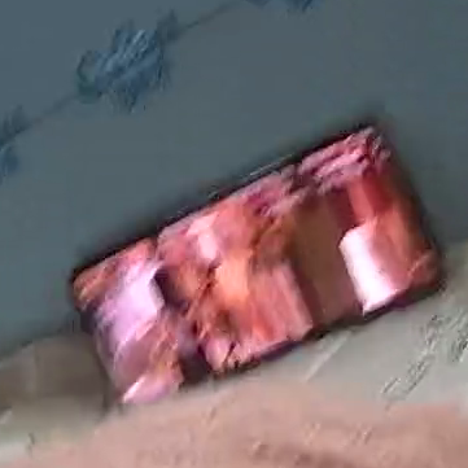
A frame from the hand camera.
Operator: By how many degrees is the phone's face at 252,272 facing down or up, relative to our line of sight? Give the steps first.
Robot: Normal (right, down, forward): [-0.39, 0.01, -0.92]
Result: 3° down
